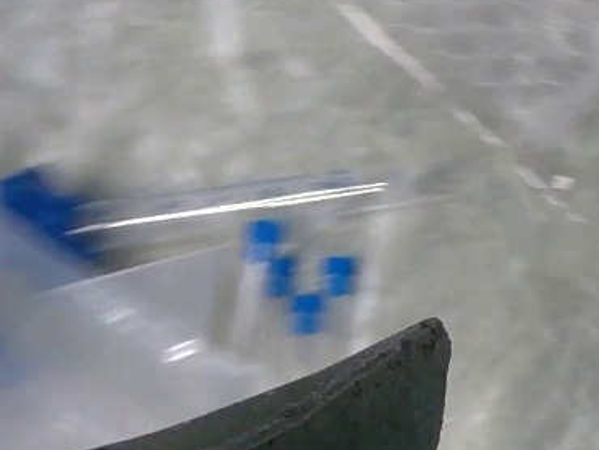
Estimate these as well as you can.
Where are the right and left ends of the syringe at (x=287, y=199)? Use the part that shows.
(x=460, y=178) and (x=70, y=226)

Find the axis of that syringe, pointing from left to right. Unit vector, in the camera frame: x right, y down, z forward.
x=0.94, y=-0.15, z=-0.30

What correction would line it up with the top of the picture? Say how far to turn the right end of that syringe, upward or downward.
turn it down by 7°

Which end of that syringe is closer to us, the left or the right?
right

